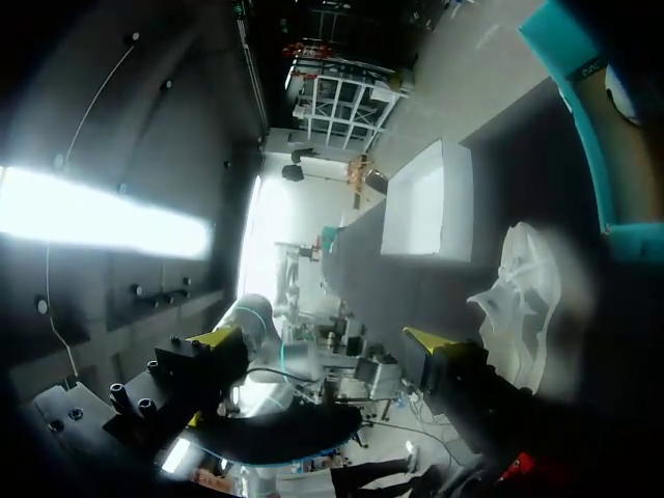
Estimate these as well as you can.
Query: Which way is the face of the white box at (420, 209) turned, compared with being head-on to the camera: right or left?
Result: Left.
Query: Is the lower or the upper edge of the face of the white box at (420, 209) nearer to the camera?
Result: Lower.
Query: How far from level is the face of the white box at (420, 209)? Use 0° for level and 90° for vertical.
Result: 1°.
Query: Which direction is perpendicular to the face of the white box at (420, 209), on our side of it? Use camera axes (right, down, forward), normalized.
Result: x=-0.98, y=-0.16, z=-0.13
